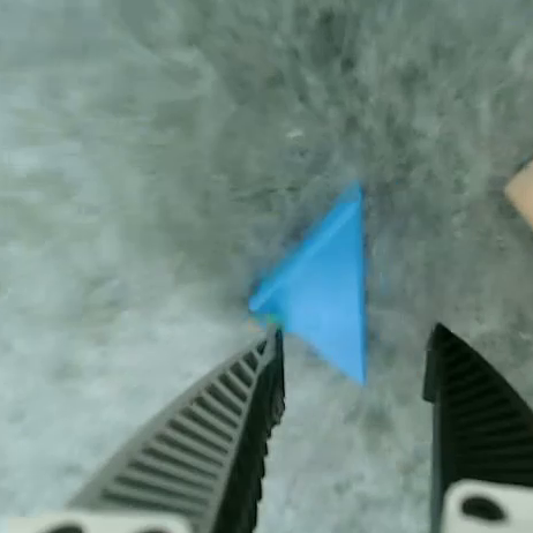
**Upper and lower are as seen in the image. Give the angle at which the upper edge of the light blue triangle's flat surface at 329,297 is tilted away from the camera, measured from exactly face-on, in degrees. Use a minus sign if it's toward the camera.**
-35

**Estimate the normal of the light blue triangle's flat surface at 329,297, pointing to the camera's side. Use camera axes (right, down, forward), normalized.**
[-0.06, 0.53, -0.85]

